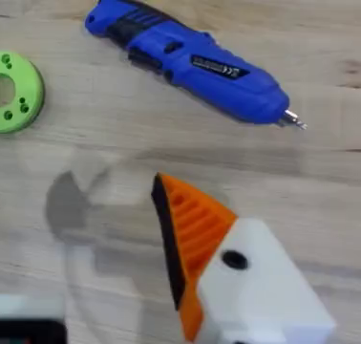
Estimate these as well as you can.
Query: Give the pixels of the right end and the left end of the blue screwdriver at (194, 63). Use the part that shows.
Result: (305, 128) and (93, 3)
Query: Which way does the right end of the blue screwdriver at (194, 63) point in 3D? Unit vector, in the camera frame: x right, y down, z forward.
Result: x=0.82, y=0.57, z=0.09
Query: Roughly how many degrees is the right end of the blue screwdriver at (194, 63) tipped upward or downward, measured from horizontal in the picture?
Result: down by 31 degrees
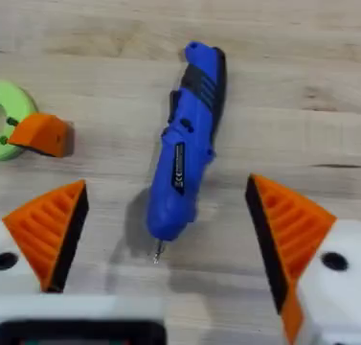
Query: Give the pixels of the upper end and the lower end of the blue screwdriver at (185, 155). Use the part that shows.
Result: (214, 45) and (156, 262)
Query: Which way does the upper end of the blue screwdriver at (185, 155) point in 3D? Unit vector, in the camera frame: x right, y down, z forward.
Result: x=0.25, y=-0.96, z=0.12
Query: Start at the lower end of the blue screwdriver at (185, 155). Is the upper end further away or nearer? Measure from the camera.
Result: further away
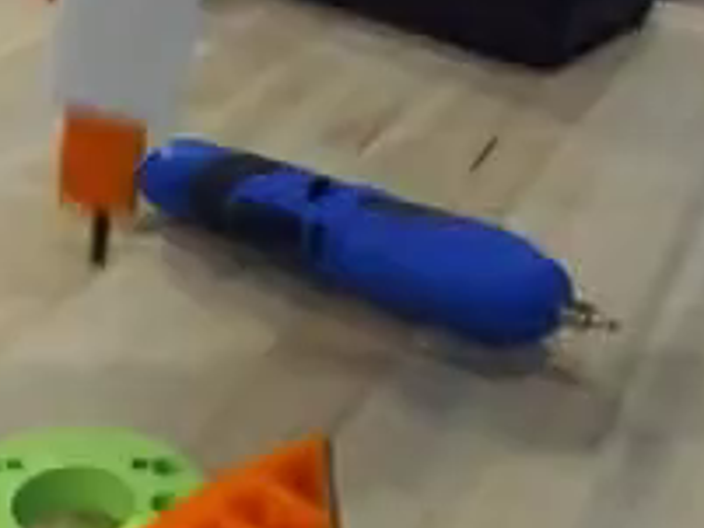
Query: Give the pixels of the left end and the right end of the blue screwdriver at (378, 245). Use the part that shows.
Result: (142, 163) and (611, 326)
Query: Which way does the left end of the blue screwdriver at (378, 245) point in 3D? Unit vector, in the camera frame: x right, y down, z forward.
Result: x=-0.84, y=-0.30, z=0.44
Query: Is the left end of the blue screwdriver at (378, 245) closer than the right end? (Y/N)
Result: N
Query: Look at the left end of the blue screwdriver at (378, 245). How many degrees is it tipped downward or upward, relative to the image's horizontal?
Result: up by 19 degrees
